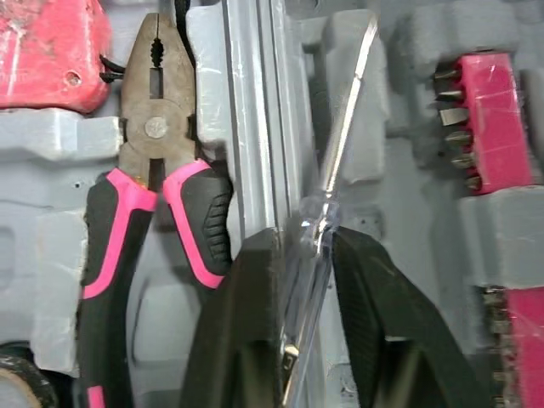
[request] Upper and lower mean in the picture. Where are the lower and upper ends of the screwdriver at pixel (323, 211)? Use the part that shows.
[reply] (276, 404) and (370, 15)
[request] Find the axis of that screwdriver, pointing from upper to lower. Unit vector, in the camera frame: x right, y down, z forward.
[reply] x=-0.25, y=0.96, z=-0.14
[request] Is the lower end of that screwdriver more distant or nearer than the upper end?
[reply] nearer
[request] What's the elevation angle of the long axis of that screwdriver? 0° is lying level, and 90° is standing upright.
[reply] 2 deg
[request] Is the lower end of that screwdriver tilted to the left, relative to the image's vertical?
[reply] yes
